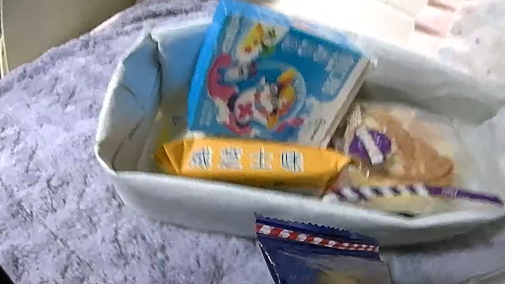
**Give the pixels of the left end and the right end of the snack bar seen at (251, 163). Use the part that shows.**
(154, 153) and (348, 177)

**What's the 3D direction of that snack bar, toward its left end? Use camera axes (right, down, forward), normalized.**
(-0.99, -0.15, -0.01)

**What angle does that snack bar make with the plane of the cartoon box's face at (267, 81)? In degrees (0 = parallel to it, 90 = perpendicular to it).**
19°

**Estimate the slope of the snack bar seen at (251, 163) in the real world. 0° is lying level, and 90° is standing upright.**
2°

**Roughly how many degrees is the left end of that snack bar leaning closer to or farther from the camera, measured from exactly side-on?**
1° closer

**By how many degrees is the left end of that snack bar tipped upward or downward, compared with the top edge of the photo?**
7° up

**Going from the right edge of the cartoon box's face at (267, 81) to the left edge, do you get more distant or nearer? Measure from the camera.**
nearer

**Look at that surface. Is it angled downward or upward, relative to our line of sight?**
down

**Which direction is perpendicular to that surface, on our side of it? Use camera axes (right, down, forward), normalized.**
(0.25, 0.56, -0.79)

